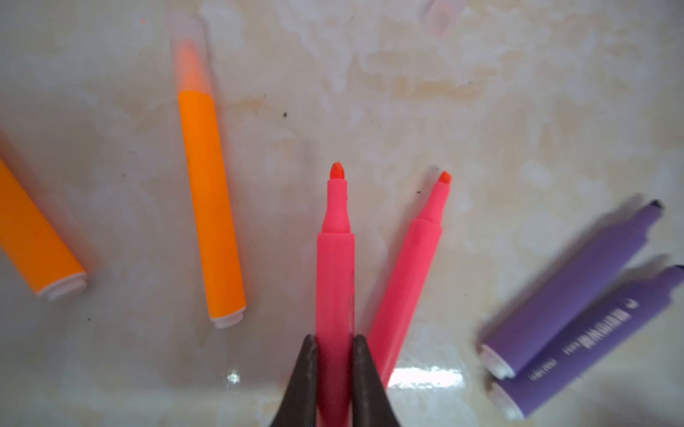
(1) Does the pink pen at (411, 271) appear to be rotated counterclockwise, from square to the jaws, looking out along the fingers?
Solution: No.
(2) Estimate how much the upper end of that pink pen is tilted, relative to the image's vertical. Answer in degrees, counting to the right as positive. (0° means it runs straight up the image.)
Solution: 20
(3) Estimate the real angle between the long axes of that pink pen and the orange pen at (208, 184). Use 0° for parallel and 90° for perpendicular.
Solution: 35°.
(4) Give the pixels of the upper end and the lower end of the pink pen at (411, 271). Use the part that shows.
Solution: (447, 172) and (371, 378)
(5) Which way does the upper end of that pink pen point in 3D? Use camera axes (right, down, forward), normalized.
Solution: x=0.39, y=-0.91, z=0.11
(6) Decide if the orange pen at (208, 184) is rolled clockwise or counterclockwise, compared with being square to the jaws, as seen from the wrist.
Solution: Counterclockwise.
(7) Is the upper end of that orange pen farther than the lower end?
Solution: Yes.
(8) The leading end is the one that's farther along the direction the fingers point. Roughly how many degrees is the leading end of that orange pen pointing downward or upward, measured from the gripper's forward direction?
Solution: 58° upward.
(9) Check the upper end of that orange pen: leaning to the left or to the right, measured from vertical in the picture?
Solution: To the left.
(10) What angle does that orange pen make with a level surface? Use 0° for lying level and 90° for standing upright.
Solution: 2°.
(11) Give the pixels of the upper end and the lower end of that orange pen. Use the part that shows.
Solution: (182, 13) and (230, 325)
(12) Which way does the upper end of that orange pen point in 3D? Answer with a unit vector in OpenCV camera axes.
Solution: x=-0.20, y=-0.98, z=0.07
